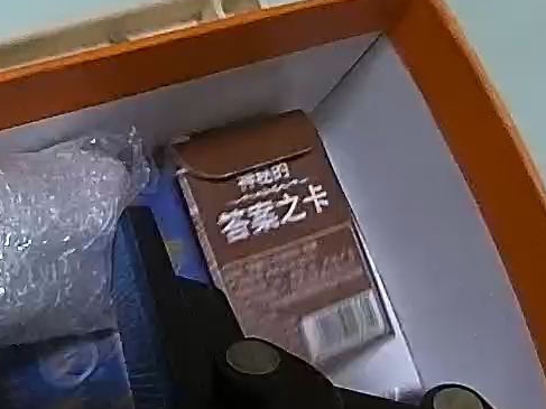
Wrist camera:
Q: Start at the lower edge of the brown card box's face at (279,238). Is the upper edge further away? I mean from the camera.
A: yes
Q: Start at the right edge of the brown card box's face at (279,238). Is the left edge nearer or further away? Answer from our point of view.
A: nearer
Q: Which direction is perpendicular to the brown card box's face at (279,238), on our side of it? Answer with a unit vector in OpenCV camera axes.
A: [0.36, -0.27, -0.89]
